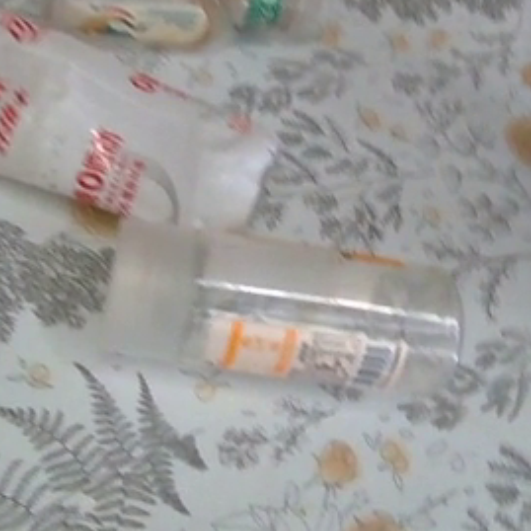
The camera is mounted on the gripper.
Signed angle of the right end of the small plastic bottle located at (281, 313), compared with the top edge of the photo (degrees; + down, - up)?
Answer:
9
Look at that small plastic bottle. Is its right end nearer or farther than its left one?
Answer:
farther
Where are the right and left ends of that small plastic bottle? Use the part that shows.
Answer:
(461, 342) and (109, 284)
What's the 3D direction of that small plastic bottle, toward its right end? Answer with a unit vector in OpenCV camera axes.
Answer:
x=0.97, y=0.16, z=0.16
